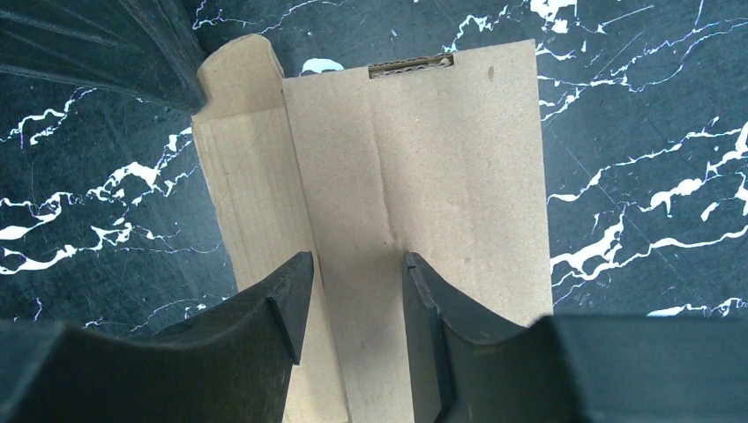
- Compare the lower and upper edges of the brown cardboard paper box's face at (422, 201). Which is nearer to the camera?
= The upper edge
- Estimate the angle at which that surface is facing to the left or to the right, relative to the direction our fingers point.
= To the right by 3°
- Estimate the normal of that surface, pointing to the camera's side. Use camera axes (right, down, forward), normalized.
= x=0.06, y=0.22, z=-0.97
